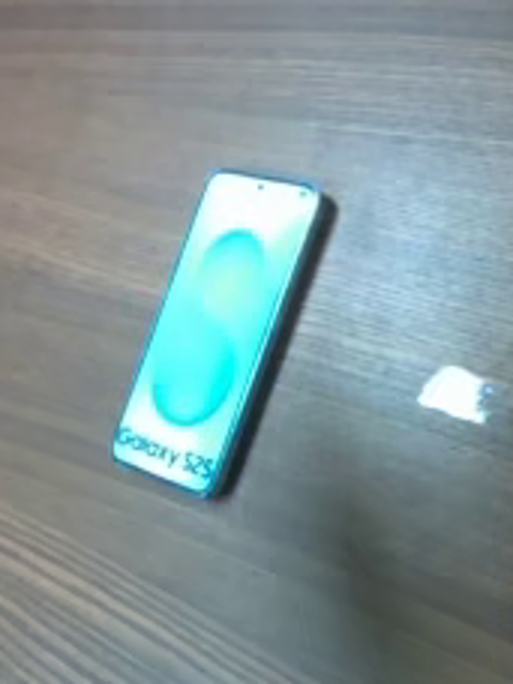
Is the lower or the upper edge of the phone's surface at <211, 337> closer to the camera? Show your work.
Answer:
Normal (right, down, forward): (-0.62, -0.32, -0.72)
Result: lower
